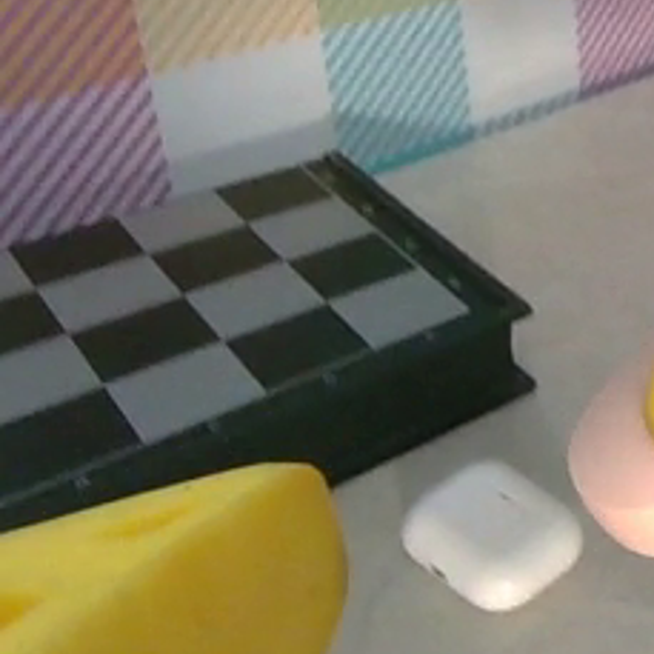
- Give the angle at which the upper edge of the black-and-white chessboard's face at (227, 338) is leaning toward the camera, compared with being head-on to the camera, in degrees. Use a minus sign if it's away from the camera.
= -55
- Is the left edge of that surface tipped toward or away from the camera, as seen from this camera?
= away
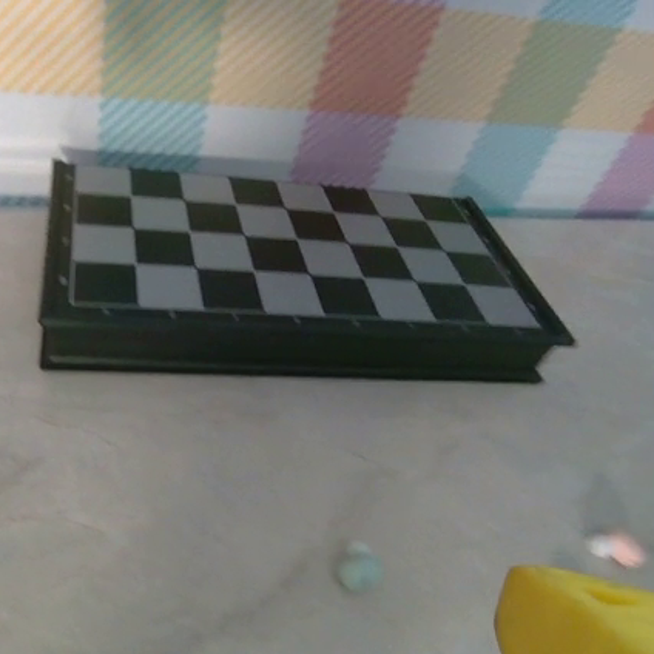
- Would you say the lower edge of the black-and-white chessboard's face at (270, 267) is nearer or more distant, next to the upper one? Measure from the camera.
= nearer
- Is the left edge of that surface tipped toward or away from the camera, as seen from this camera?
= toward
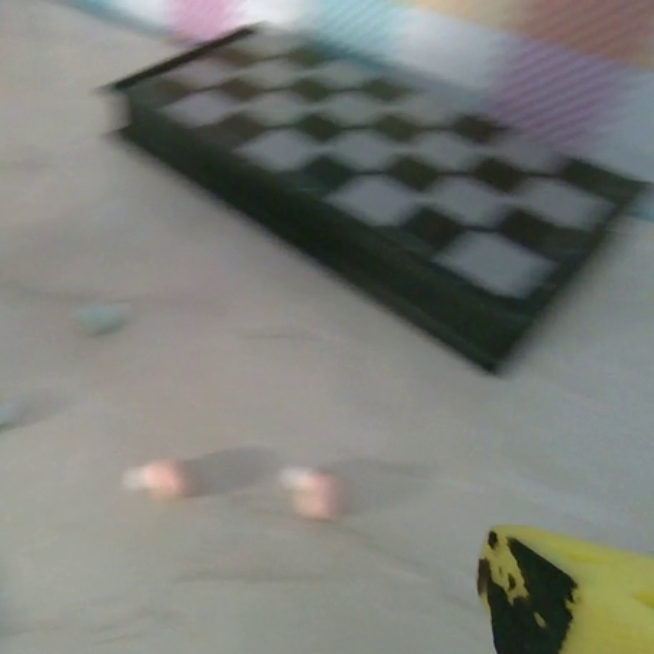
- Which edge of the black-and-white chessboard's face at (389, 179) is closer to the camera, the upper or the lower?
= lower
